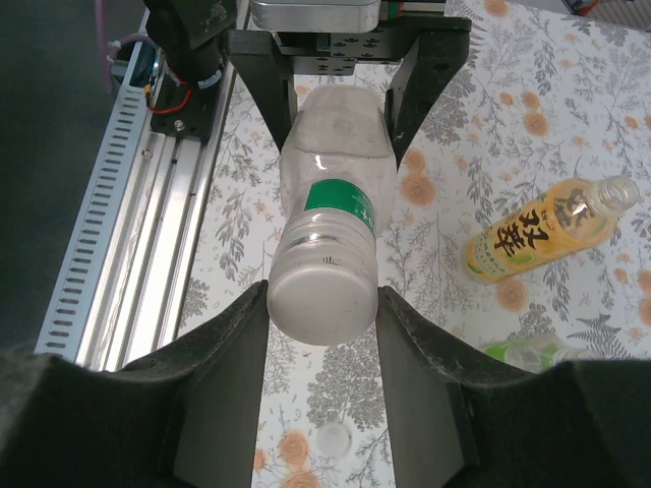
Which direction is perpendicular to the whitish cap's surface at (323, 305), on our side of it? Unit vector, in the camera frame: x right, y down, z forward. x=-0.01, y=0.53, z=-0.85
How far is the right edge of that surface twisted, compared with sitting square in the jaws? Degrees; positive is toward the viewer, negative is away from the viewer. 0
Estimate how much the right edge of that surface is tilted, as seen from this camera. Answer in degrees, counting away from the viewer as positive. -1
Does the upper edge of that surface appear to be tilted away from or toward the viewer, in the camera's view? Toward.
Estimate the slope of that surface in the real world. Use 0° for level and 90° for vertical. 50 degrees.
